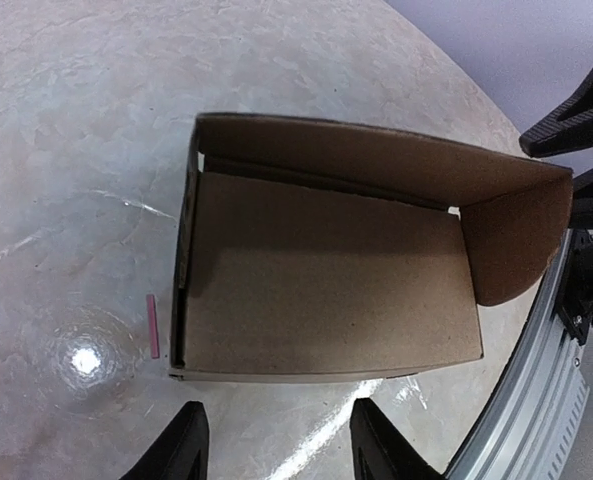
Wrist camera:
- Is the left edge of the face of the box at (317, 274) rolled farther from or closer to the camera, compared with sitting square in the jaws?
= Closer to the camera.
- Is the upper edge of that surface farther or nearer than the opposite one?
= Farther.
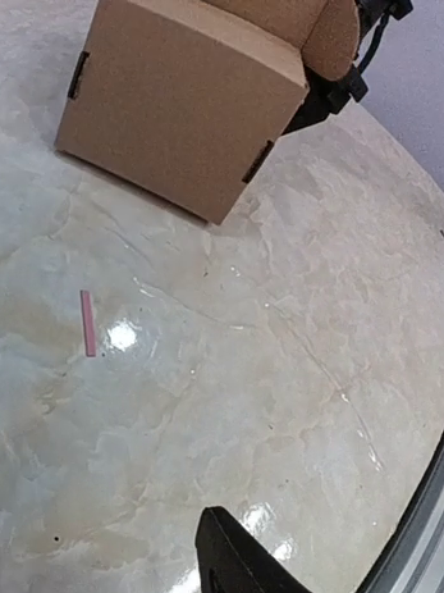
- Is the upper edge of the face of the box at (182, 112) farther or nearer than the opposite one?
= Nearer.
